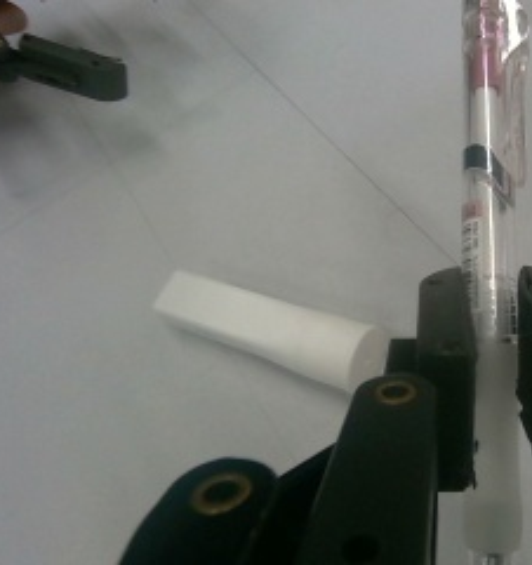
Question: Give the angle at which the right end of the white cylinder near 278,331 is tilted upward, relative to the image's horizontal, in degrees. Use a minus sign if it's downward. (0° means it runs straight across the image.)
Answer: -18

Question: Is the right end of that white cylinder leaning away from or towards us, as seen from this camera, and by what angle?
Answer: towards us by 37°

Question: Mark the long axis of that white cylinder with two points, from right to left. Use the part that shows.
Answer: 384,366 and 159,292

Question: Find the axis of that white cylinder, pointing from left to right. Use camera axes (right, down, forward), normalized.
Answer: [0.76, 0.23, -0.61]

